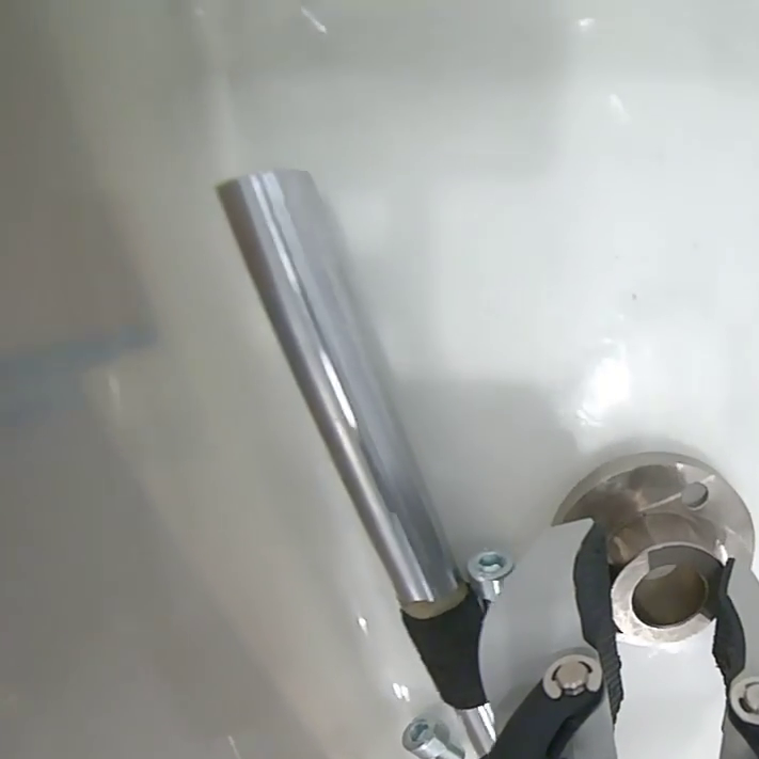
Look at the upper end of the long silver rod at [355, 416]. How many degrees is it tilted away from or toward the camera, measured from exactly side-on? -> Toward the camera by 8°.
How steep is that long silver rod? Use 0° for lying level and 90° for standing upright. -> 2°.
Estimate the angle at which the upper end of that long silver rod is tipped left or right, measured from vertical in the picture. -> Left by 22°.
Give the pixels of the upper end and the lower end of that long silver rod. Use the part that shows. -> [258, 172] and [437, 605]
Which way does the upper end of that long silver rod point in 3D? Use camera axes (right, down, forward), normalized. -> [-0.29, -0.95, -0.08]
